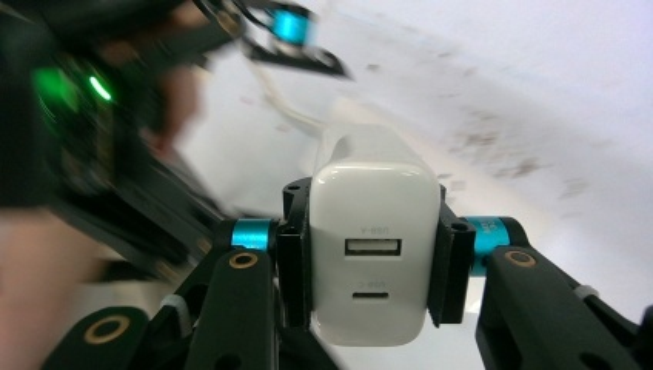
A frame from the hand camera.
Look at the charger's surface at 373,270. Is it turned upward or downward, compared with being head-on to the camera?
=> Downward.
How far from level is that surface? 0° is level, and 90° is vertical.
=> 44 degrees.
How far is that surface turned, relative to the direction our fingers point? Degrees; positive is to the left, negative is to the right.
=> 2
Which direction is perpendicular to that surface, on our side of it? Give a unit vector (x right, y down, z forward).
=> [-0.03, 0.30, -0.95]
